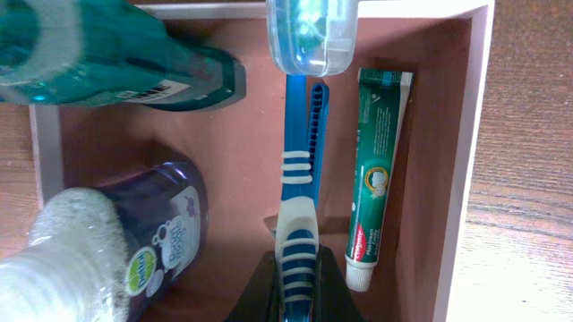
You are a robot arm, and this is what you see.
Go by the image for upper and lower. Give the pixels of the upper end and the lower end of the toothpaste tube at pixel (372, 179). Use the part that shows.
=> (387, 69) and (356, 291)
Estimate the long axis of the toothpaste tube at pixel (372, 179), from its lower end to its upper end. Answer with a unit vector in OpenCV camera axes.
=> (0.11, -0.99, -0.10)
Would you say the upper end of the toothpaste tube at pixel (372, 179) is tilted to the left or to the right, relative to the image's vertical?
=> To the right
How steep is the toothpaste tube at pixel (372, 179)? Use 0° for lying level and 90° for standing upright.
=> 3°
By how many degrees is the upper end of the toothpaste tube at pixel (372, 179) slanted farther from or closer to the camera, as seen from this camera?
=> 8° closer to the camera
